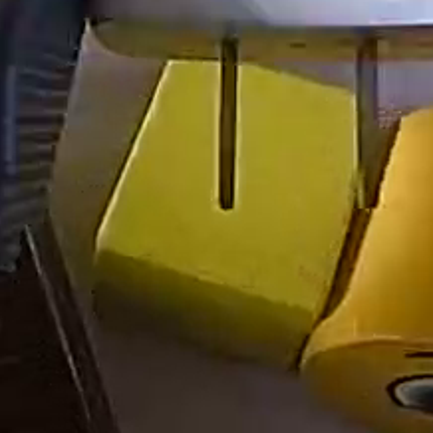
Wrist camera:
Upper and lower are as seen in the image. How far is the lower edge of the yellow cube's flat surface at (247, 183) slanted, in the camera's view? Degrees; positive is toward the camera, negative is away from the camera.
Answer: 21
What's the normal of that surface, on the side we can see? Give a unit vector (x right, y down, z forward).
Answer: (0.10, -0.33, -0.94)
